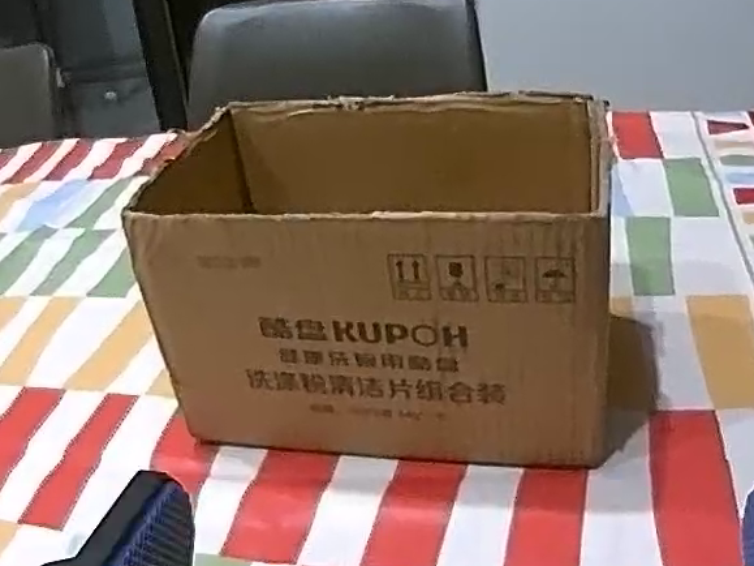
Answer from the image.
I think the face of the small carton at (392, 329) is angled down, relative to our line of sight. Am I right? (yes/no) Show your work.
Normal (right, down, forward): x=-0.24, y=0.57, z=-0.79
Result: yes
